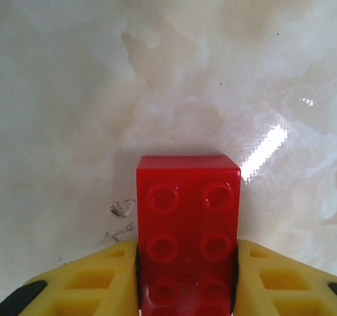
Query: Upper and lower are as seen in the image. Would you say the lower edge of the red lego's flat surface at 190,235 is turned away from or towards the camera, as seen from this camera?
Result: Away from the camera
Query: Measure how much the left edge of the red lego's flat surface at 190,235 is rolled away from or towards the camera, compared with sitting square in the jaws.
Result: Towards the camera by 2°
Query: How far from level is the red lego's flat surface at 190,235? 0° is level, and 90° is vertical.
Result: 3°
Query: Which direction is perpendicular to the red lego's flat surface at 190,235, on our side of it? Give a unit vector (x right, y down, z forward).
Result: [-0.03, 0.17, -0.98]
